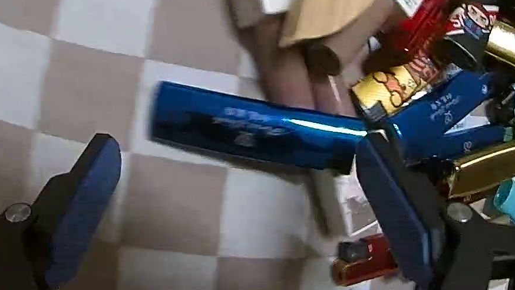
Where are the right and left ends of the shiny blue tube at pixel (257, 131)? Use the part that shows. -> (362, 149) and (152, 108)
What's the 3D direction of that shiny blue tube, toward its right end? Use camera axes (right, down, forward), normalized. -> x=0.98, y=0.20, z=0.07
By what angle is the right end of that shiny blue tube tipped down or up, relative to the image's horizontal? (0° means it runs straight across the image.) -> 11° down
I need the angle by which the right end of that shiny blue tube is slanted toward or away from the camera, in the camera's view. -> 4° away
